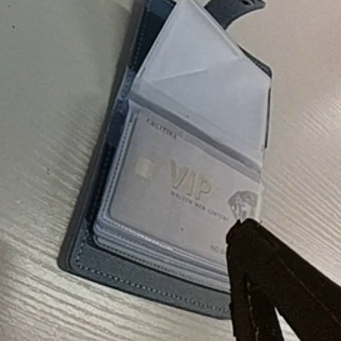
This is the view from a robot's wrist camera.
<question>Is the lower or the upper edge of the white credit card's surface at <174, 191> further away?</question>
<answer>Upper</answer>
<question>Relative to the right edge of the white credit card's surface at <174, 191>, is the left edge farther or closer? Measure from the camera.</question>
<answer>Closer</answer>
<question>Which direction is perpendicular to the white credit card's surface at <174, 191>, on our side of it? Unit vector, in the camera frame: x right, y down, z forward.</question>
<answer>(0.63, -0.19, -0.75)</answer>
